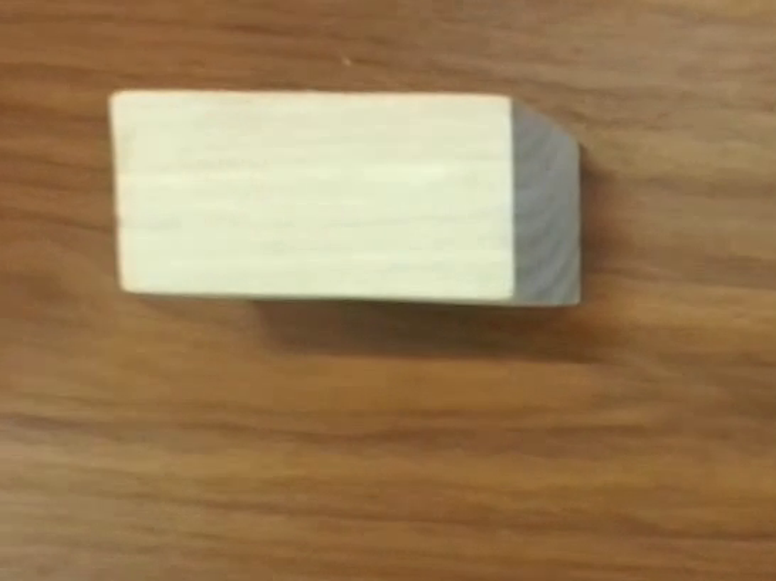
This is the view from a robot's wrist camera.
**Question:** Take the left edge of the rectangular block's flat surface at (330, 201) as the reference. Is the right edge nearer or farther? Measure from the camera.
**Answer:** Nearer

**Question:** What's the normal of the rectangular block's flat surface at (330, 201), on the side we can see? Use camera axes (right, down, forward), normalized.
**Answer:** [-0.46, 0.06, -0.88]

